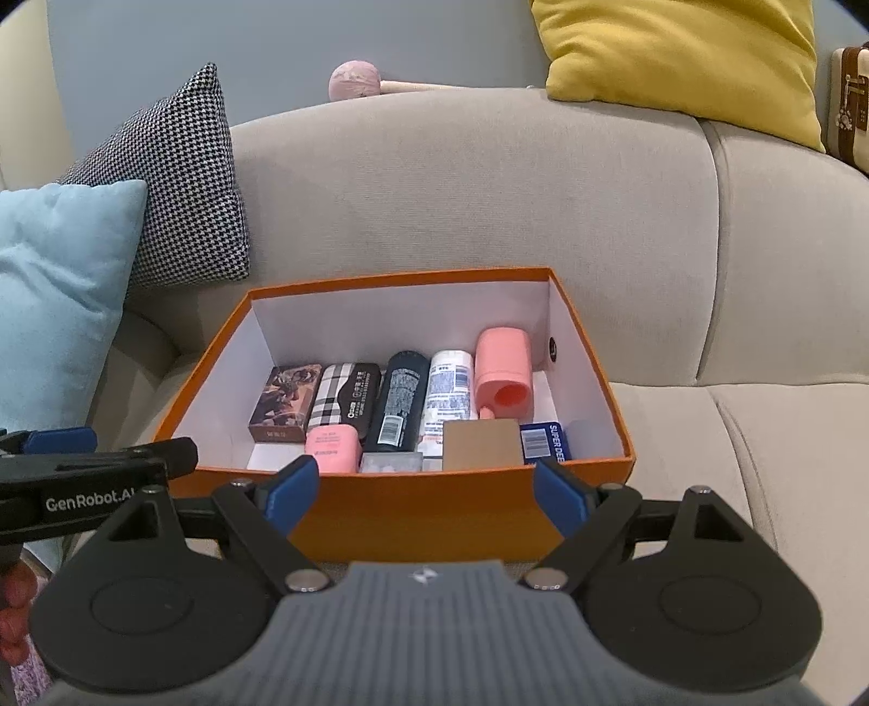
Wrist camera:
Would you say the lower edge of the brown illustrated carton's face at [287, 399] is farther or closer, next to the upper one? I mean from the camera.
Closer
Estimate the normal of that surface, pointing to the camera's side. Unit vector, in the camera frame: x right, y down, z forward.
x=-0.07, y=-0.76, z=-0.64
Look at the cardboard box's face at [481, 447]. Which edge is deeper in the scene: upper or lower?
Upper
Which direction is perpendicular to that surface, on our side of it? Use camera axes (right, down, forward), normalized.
x=-0.10, y=-0.76, z=-0.65
